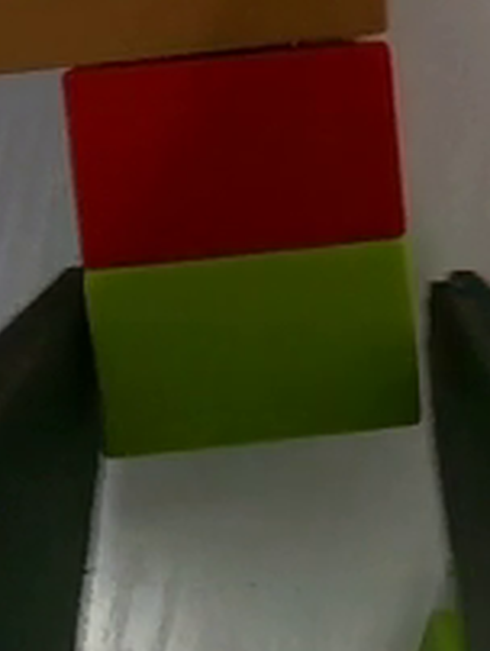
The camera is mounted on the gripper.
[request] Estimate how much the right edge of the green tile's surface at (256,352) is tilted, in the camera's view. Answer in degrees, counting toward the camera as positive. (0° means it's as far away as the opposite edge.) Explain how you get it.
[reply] Normal (right, down, forward): (0.05, 0.31, -0.95)
Result: -4
